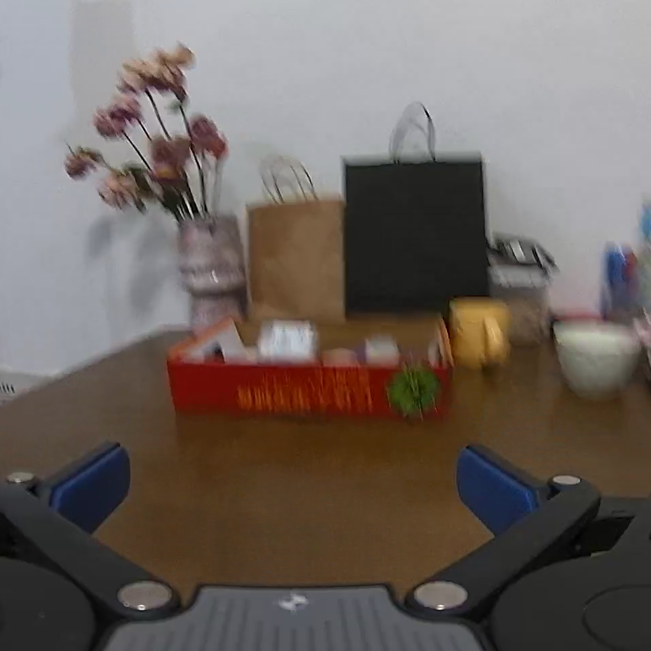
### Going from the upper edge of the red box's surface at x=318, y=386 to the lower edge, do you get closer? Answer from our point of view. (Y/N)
N

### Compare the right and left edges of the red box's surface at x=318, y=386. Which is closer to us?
Right

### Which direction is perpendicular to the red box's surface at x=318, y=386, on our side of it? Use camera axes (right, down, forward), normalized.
[-0.17, 0.27, -0.95]

